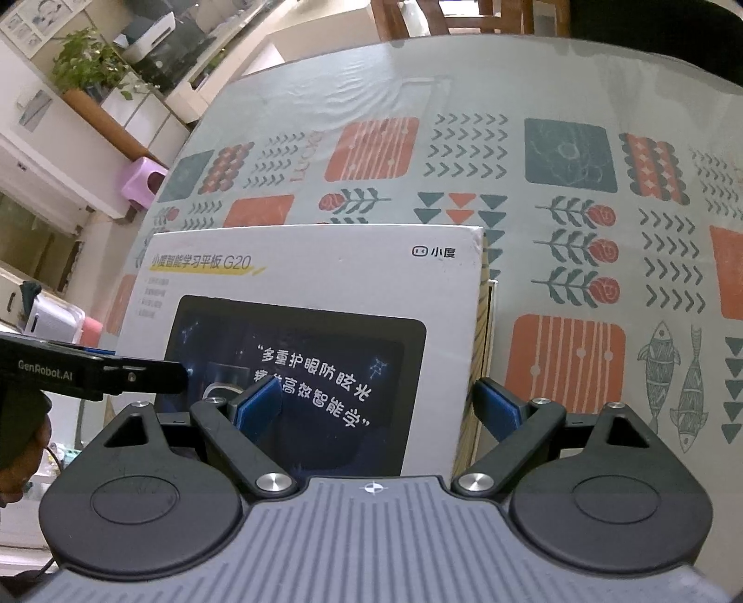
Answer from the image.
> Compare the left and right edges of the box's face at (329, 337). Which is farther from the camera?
Left.
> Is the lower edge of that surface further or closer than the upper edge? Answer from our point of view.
Closer.
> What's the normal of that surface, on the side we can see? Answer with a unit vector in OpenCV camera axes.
[-0.33, -0.27, -0.90]
